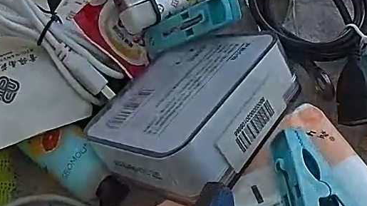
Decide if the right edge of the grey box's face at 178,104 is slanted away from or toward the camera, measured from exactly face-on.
Toward.

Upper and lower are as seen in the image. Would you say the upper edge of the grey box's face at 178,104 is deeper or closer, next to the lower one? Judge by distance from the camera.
Deeper.

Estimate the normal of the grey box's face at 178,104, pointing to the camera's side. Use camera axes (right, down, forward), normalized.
(-0.49, -0.75, -0.44)

